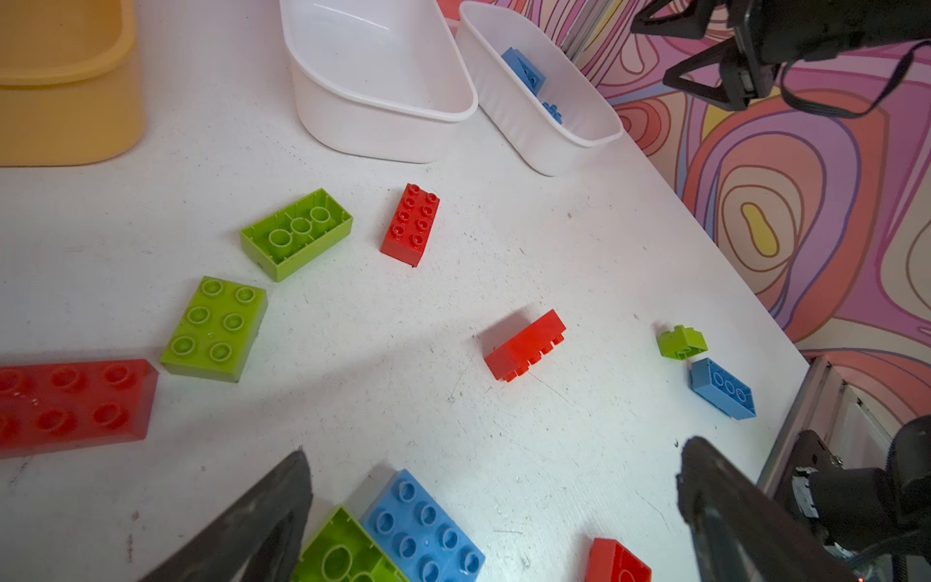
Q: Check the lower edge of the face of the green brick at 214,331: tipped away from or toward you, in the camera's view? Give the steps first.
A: Normal (right, down, forward): (0.39, -0.48, -0.79)
Result: Toward.
